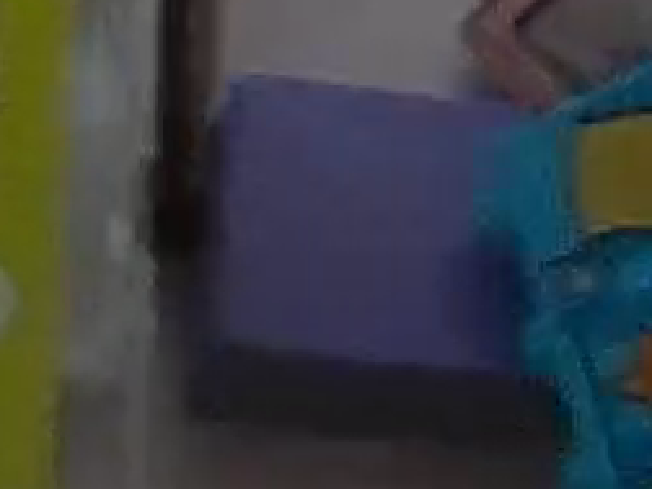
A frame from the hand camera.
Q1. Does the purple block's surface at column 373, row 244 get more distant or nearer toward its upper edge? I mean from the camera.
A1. more distant

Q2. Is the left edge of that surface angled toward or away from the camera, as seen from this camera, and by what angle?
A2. 9° toward the camera

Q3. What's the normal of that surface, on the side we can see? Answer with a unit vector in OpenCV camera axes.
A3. [0.12, -0.42, -0.90]

